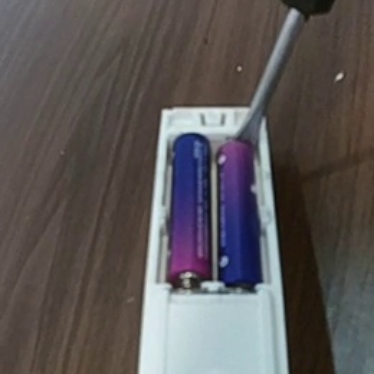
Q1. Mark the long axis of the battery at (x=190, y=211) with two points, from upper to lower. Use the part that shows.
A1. (x=192, y=134) and (x=189, y=288)

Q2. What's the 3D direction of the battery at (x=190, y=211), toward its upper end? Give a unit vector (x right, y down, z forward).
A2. [0.02, -0.76, 0.64]

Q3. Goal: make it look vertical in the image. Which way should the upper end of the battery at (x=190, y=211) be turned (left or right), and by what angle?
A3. turn it left by 1 deg

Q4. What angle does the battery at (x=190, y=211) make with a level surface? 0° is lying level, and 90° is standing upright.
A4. 5 deg

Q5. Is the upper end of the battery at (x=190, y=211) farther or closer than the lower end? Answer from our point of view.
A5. farther

